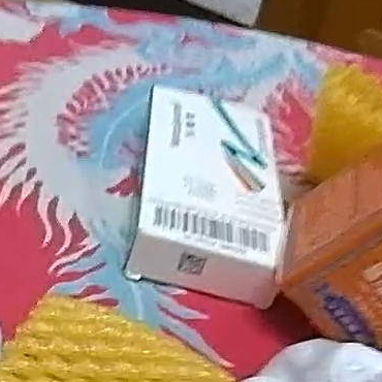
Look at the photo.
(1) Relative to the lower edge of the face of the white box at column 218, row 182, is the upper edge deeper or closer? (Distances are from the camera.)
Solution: deeper
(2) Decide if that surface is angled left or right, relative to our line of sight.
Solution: right
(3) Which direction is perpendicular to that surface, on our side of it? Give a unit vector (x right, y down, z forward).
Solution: [0.28, -0.74, -0.61]
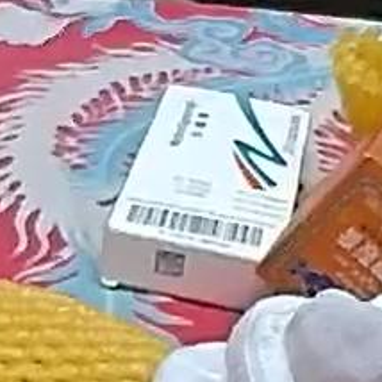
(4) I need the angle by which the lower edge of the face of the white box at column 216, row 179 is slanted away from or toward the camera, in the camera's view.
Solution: toward the camera by 57 deg
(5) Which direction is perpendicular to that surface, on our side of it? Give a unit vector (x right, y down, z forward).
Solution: [0.12, -0.83, -0.55]
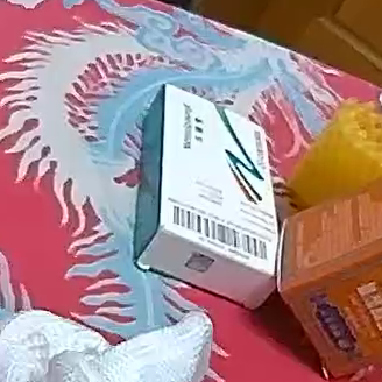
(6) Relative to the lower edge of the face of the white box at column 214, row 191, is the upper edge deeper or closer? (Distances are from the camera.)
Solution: deeper
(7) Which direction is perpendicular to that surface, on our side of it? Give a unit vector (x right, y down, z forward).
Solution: [0.48, -0.66, -0.57]
